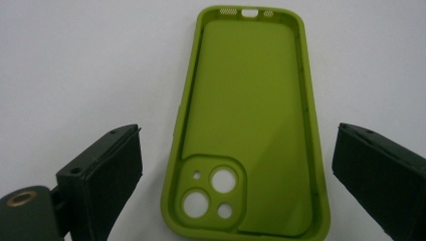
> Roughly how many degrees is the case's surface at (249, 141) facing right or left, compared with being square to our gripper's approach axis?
0°
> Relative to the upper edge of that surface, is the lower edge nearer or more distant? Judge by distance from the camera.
nearer
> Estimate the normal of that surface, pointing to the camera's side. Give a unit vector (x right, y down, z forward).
(-0.01, -0.45, -0.89)
